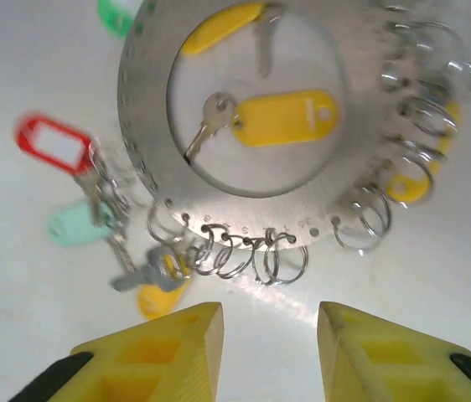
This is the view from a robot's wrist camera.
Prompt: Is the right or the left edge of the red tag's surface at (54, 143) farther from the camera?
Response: left

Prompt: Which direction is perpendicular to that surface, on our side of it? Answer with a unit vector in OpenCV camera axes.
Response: x=-0.29, y=0.18, z=-0.94

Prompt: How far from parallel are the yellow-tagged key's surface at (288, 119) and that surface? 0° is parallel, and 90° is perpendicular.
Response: 3 degrees

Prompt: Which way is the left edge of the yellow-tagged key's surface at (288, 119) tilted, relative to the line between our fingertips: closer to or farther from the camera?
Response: farther

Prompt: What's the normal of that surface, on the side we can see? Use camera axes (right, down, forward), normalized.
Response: x=-0.25, y=0.16, z=-0.96

